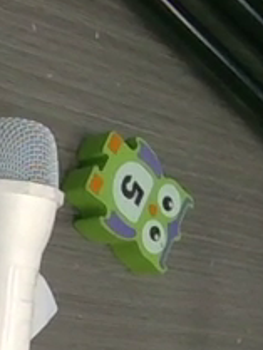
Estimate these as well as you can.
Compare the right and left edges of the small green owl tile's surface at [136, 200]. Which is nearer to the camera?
The left edge
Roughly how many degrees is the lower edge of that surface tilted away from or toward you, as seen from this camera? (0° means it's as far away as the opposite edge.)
10 degrees toward me
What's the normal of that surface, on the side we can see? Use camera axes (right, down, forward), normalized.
x=0.74, y=-0.15, z=-0.66
